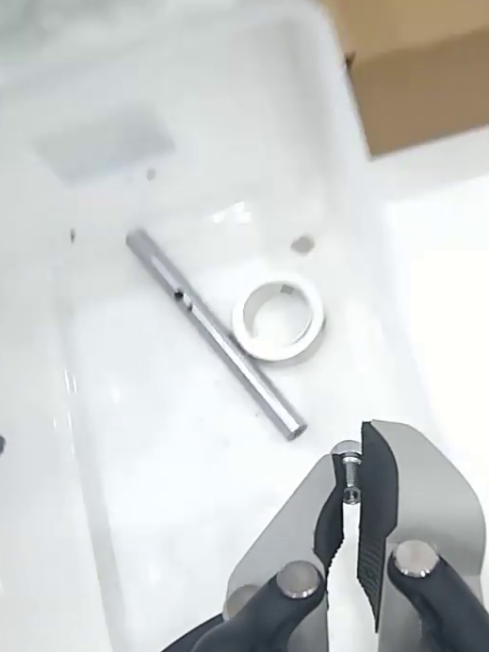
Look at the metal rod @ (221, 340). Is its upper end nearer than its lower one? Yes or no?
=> No.
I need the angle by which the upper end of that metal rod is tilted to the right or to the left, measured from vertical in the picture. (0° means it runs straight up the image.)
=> Left by 39 degrees.
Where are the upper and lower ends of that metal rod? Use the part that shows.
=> (133, 230) and (298, 435)
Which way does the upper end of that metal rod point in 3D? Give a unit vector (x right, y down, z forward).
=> x=-0.56, y=-0.70, z=0.44
